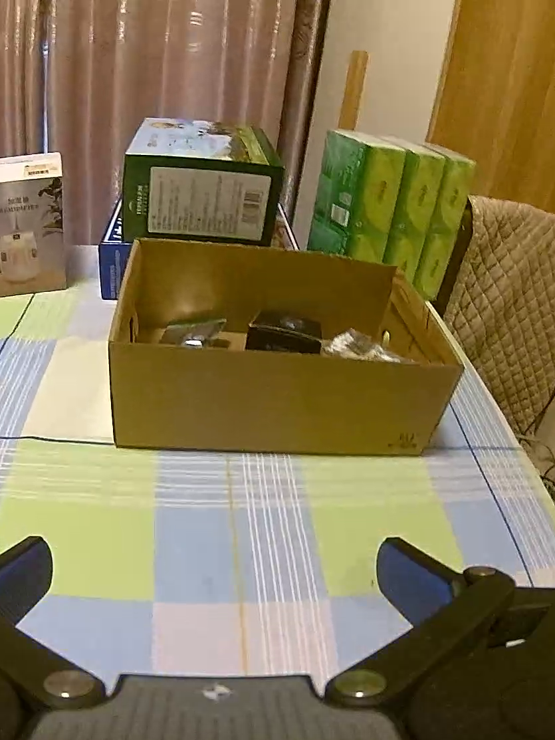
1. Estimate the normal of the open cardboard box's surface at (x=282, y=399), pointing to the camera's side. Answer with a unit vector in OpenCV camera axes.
x=0.12, y=0.64, z=-0.76
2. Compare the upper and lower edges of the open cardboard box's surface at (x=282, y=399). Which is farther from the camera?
lower
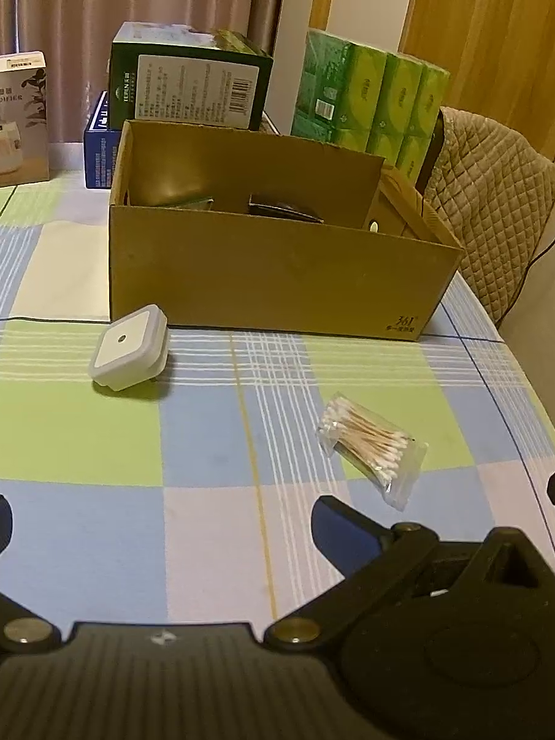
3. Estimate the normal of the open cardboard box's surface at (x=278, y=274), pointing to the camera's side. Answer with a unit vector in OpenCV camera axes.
x=0.17, y=0.77, z=-0.61
